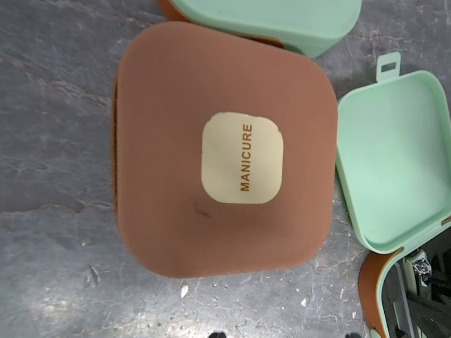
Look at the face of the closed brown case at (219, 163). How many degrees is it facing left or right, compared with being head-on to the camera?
10° right
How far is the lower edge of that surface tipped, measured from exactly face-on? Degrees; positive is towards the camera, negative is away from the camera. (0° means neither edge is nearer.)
3
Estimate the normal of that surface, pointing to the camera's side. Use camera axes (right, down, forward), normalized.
[0.19, -0.03, -0.98]
